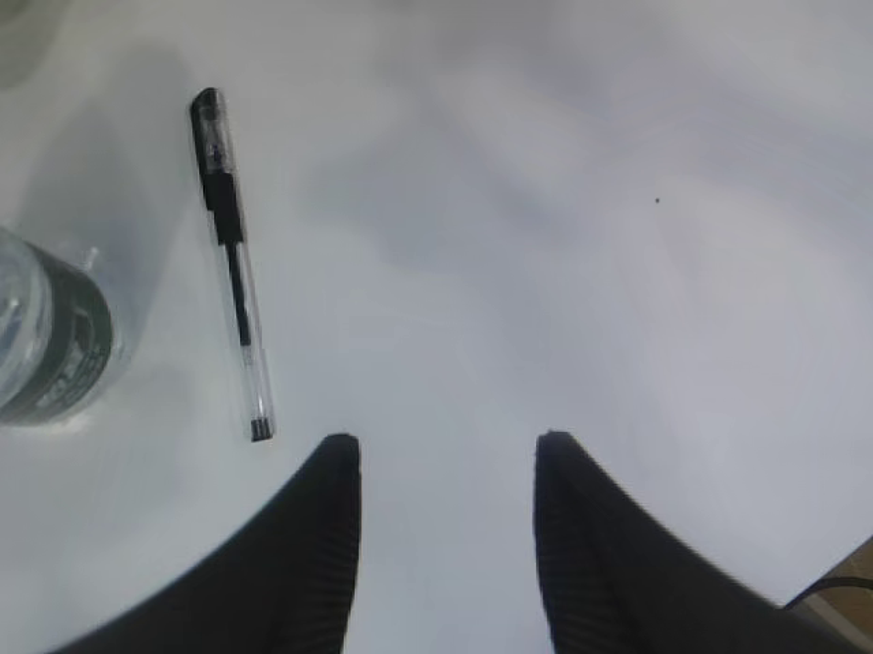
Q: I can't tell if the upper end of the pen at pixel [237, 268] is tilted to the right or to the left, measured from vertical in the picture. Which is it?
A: To the left.
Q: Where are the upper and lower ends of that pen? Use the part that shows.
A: [201, 88] and [269, 438]
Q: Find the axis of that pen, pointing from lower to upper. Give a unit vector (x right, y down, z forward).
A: (-0.20, -0.98, 0.03)
